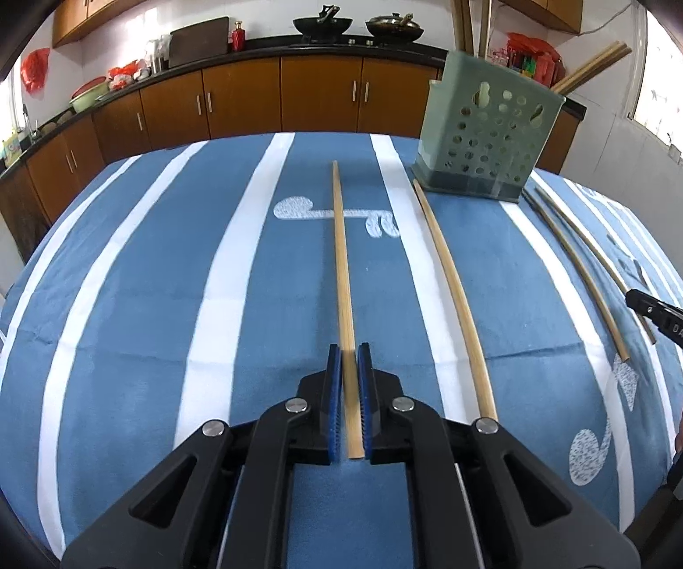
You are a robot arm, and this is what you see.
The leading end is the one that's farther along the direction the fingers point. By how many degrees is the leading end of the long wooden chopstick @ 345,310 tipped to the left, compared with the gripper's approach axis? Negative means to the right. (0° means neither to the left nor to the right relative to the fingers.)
4
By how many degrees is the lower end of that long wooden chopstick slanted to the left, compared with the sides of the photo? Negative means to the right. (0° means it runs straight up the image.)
-4
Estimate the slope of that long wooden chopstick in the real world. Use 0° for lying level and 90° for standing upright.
1°.
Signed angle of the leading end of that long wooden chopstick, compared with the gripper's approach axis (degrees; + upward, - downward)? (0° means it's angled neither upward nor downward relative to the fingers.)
34
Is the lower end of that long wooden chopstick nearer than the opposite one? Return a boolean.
True
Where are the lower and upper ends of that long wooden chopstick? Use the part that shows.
356,458 and 335,160
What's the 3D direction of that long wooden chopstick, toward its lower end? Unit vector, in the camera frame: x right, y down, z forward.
x=0.05, y=0.76, z=-0.65
